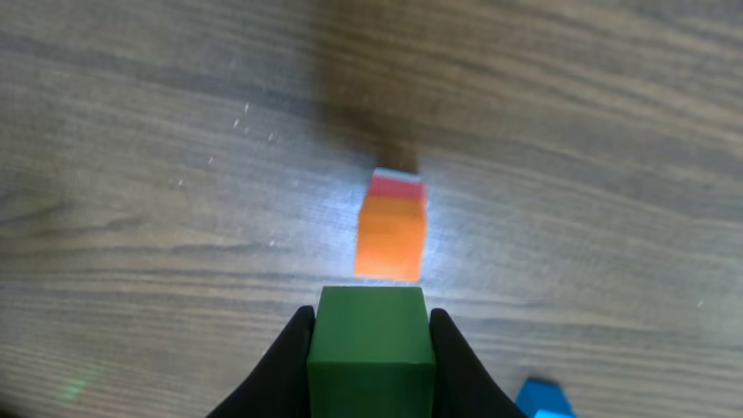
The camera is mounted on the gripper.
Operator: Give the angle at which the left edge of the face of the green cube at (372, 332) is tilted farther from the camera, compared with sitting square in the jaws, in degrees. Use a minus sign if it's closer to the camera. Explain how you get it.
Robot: Normal (right, down, forward): [0.01, -0.90, -0.44]
Line between the fingertips: [1.00, 0.02, 0.00]
Result: 1
